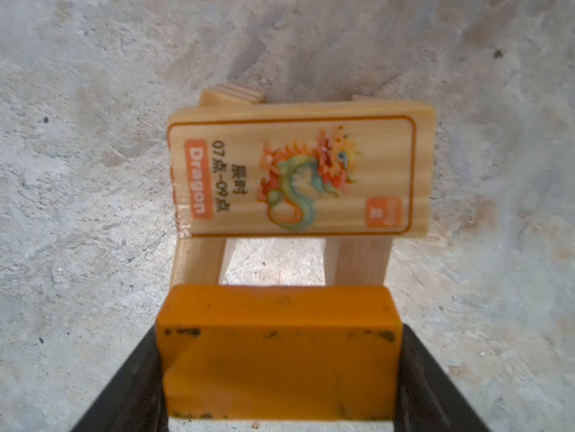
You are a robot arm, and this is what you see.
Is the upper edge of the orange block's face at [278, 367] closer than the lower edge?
Yes
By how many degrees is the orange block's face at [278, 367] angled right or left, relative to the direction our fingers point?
Left by 3°
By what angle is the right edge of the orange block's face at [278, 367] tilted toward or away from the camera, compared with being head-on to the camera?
Toward by 3°
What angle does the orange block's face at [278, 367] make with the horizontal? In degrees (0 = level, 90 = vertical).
2°
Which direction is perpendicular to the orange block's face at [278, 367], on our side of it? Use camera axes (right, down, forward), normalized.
x=-0.02, y=0.42, z=-0.91
